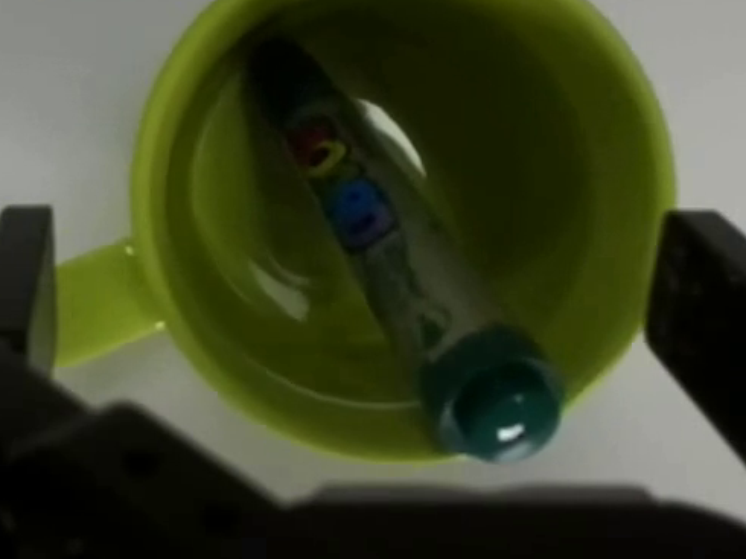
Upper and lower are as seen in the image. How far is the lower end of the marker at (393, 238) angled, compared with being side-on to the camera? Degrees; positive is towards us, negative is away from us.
49

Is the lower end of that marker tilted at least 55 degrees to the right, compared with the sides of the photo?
no

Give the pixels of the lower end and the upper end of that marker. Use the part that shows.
(535, 452) and (263, 42)

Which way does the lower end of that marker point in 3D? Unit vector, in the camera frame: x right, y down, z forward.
(0.36, 0.60, -0.71)

